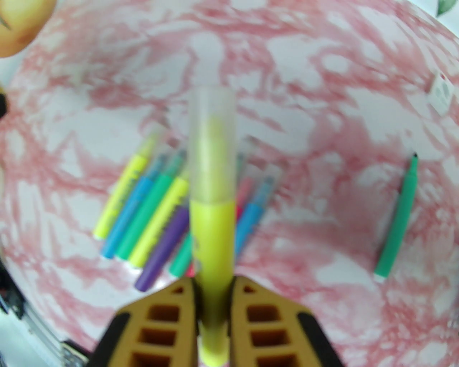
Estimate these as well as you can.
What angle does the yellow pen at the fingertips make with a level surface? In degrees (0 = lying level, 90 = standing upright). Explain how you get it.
Ends: upper (x=211, y=87); lower (x=216, y=366)
Axis, lower to upper (right, down, forward): (0.00, -0.98, -0.22)
Up: (-0.17, -0.13, -0.98)
Result: 20°
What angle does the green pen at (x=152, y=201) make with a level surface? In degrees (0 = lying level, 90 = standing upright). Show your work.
Ends: lower (x=119, y=257); upper (x=187, y=145)
Axis, upper to lower (right, down, forward): (-0.54, 0.84, -0.06)
Up: (-0.17, -0.13, -0.98)
Result: 2°
